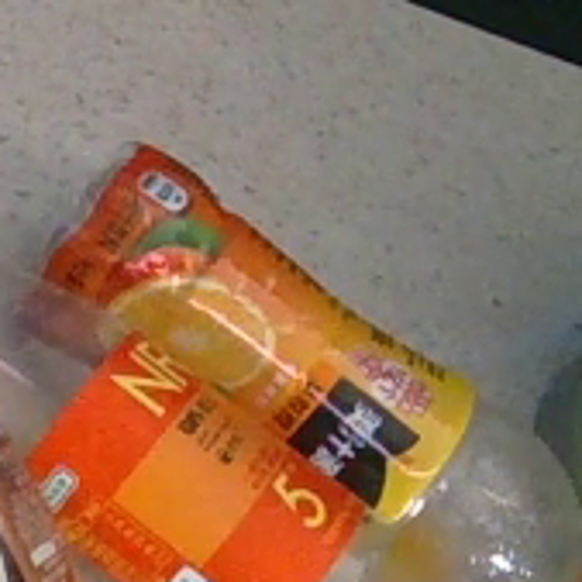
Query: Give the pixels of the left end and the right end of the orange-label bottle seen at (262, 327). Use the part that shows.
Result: (93, 197) and (444, 467)
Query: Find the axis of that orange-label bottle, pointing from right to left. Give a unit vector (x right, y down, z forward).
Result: [-0.77, -0.62, -0.19]
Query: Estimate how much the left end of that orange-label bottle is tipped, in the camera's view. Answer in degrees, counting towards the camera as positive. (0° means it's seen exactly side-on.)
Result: 11
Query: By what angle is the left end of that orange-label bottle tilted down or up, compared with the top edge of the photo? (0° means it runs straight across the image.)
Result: up by 38 degrees
